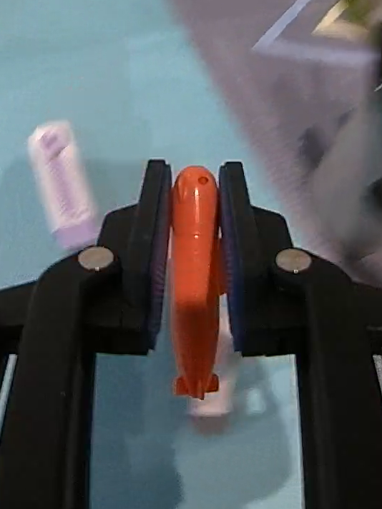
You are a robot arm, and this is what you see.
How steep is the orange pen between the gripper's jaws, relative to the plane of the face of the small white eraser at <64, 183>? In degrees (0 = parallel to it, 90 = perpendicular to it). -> 18 deg
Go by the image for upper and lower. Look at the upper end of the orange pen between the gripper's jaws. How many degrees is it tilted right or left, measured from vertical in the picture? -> 0 deg
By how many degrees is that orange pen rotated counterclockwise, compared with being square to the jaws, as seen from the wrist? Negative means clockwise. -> 1
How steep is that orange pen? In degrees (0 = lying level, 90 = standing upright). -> 19 deg
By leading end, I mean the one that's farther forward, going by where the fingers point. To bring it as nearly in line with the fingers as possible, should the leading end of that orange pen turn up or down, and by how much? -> turn it down by 51 deg
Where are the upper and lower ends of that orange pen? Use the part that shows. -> <195, 166> and <197, 398>
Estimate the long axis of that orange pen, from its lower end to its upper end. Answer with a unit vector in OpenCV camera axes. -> (0.00, -1.00, -0.02)
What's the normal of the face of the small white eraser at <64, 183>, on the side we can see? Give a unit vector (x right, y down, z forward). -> (0.16, -0.30, -0.94)
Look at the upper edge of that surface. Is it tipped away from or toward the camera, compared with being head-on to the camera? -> away from the camera
